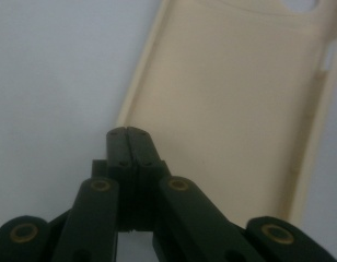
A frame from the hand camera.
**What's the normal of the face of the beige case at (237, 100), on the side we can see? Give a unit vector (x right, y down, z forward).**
[0.15, -0.15, -0.98]

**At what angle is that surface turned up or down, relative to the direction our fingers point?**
up by 27 deg

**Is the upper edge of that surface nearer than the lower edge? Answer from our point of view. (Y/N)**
N

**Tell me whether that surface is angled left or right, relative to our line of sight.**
right

